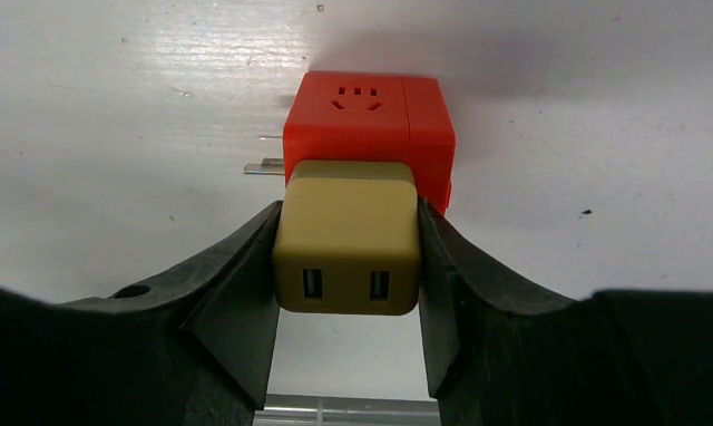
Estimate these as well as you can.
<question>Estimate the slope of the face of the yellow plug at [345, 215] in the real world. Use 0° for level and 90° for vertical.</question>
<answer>81°.</answer>
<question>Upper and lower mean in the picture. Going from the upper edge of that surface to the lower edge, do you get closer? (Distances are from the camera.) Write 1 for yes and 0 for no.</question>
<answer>1</answer>
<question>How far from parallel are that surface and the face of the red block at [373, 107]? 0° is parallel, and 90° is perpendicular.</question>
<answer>9°.</answer>
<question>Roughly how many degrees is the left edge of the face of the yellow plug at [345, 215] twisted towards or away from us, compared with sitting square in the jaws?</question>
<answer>3° towards.</answer>
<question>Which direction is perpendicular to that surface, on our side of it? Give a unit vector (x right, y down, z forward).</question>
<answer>[0.03, -0.66, -0.75]</answer>
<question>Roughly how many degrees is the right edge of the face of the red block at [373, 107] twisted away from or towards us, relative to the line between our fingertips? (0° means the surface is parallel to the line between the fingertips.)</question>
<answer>3° away.</answer>
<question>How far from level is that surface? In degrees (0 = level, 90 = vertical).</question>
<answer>89°.</answer>
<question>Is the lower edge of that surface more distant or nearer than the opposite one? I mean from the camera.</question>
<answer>Nearer.</answer>
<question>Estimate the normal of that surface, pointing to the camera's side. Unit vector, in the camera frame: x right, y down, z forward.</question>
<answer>[0.04, -0.77, -0.63]</answer>
